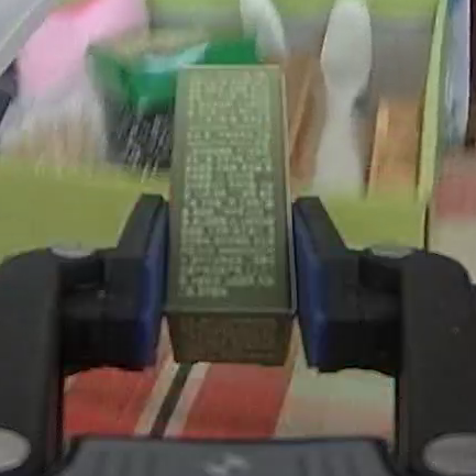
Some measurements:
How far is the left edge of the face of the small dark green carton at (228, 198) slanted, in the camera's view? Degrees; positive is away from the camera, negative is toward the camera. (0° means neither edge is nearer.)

3

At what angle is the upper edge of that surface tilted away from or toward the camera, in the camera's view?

away by 37°

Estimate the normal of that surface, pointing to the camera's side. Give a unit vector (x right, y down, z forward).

(-0.03, -0.57, -0.82)

